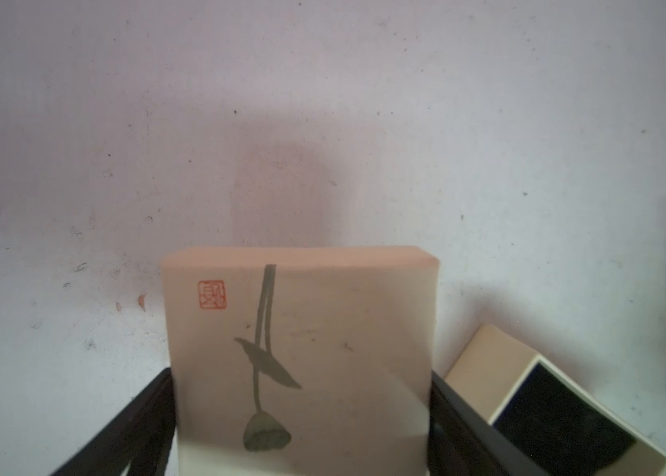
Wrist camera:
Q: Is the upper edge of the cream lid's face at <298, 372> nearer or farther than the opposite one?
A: Nearer
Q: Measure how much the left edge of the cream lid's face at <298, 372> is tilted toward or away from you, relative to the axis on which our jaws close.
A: 4 degrees away from me
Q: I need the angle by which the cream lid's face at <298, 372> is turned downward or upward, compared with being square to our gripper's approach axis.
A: 18 degrees upward
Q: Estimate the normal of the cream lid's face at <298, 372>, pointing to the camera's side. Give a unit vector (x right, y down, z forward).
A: (0.07, 0.16, -0.98)
